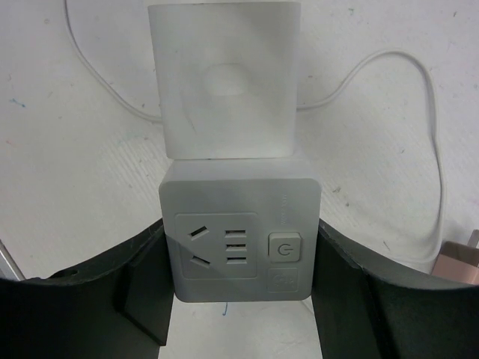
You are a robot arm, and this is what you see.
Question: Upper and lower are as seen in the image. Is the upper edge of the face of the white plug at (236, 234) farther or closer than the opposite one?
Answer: closer

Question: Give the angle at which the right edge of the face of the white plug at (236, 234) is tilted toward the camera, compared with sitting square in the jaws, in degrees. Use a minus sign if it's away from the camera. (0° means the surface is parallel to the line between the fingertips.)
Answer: 0

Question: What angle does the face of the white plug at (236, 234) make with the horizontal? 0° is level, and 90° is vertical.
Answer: 25 degrees

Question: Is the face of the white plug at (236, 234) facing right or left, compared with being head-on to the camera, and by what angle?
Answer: left by 2 degrees

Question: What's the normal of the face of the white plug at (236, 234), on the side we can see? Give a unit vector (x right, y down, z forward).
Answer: (-0.02, 0.37, -0.93)

